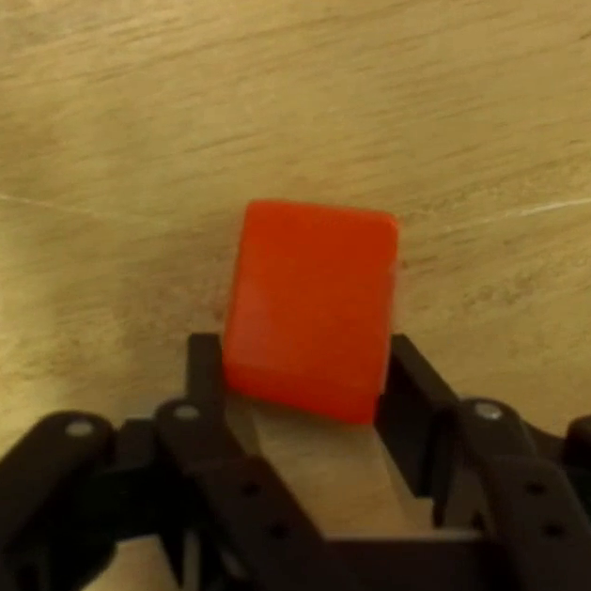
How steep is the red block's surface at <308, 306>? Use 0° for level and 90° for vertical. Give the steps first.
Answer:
Normal (right, down, forward): (-0.04, -0.06, -1.00)
Up: (0.13, 0.17, -0.98)
Result: 16°
